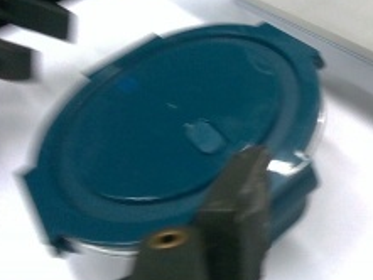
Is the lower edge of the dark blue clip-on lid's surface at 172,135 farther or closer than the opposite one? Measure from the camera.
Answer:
closer
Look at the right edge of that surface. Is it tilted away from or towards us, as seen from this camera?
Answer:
towards
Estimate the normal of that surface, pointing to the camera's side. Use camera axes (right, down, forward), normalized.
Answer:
(-0.38, -0.62, -0.68)
